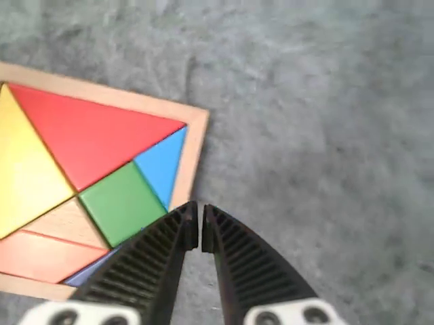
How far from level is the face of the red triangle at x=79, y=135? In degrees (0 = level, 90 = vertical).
4 degrees
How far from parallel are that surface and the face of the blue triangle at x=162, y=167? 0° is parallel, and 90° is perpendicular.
5 degrees
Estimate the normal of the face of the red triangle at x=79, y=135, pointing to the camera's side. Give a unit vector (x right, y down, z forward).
(-0.01, 0.01, -1.00)
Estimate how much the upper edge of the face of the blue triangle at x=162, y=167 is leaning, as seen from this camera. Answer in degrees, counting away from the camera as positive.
-5
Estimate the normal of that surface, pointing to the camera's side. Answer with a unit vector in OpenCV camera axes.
(0.06, 0.06, -1.00)
